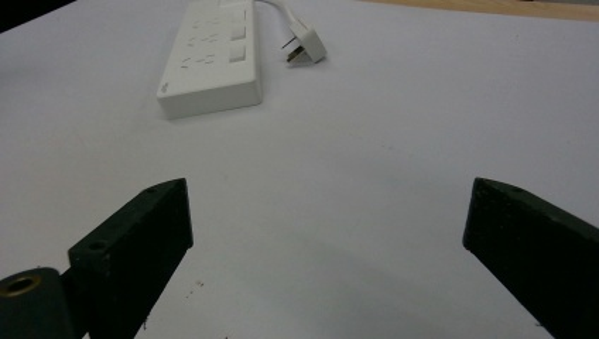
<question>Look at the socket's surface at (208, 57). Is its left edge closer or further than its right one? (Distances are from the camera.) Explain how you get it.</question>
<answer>Normal (right, down, forward): x=-0.13, y=-0.65, z=-0.75
Result: Further.</answer>
